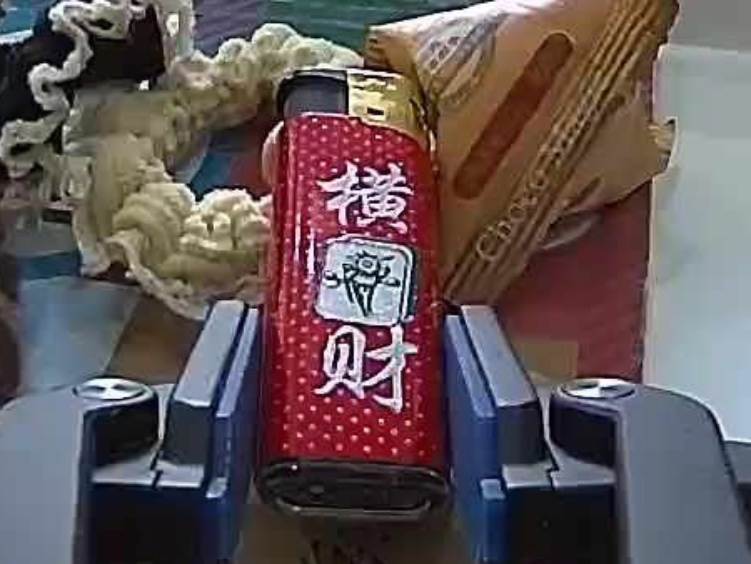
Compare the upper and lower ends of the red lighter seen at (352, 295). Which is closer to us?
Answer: the lower end
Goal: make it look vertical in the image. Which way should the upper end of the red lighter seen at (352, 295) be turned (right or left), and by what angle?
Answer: turn it 1° right
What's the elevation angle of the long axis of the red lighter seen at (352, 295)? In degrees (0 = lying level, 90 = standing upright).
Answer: 6°
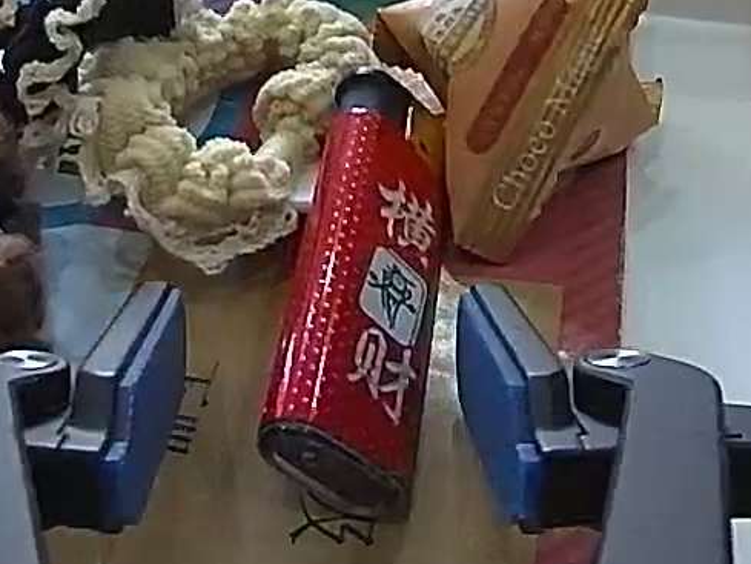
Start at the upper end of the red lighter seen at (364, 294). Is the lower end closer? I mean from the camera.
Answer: yes
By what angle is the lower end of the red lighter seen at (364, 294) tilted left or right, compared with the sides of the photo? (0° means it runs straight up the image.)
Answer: 7° left
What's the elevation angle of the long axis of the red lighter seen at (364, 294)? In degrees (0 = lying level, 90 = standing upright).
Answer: 2°
